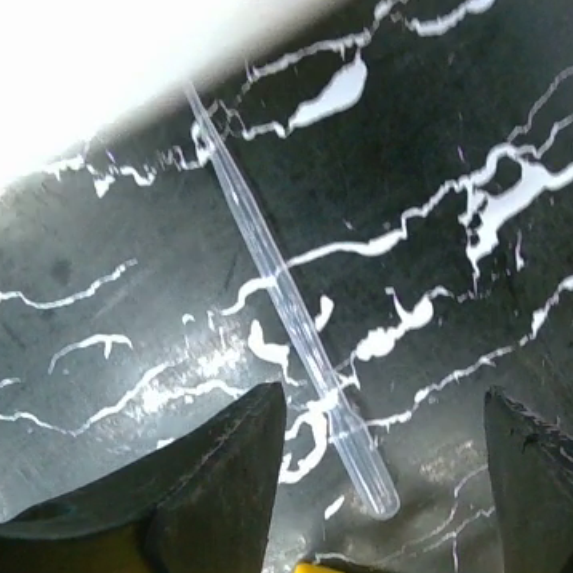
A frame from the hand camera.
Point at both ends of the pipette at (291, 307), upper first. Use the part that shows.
(187, 83) and (389, 517)

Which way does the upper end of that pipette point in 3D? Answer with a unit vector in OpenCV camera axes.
[-0.41, -0.89, -0.18]

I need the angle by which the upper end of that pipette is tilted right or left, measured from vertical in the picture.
25° left

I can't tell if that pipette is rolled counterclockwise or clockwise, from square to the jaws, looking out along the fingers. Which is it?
counterclockwise

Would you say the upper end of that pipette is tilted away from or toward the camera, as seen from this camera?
toward

